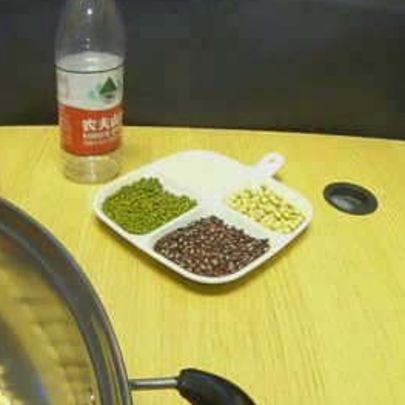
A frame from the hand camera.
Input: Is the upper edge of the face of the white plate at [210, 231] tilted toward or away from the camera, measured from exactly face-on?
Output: away
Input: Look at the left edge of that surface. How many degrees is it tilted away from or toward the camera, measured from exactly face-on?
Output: toward by 6°
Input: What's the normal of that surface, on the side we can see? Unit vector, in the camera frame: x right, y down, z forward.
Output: (0.06, -0.79, -0.61)
